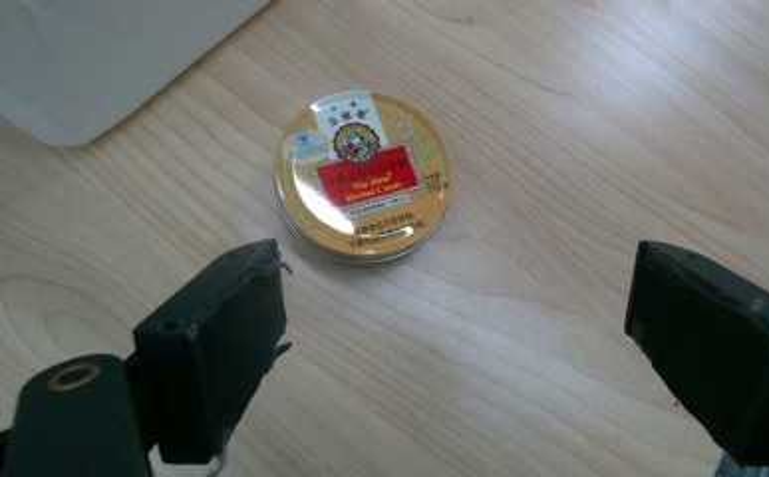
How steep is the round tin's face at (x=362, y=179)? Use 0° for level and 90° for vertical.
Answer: 1 degree
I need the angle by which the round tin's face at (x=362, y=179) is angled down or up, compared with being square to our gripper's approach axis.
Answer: 33 degrees up
